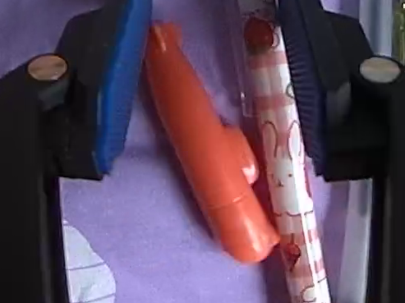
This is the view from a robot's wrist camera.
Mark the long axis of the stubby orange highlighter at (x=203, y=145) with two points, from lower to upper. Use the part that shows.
(x=262, y=261) and (x=149, y=23)
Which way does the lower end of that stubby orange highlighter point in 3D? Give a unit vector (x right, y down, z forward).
[0.39, 0.91, 0.10]
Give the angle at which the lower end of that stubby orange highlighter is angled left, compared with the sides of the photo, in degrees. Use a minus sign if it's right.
-25
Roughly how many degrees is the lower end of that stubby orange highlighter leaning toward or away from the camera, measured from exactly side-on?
Away by 6 deg.
